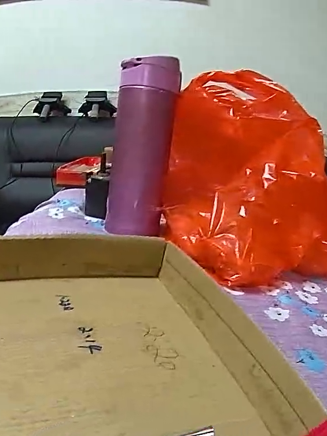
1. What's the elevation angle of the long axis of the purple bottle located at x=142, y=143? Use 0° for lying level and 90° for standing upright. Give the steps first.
Ends: upper x=154, y=53; lower x=129, y=236
Axis, lower to upper (right, down, forward): (0.19, -0.97, -0.13)
Up: (0.17, -0.94, -0.30)
Result: 80°
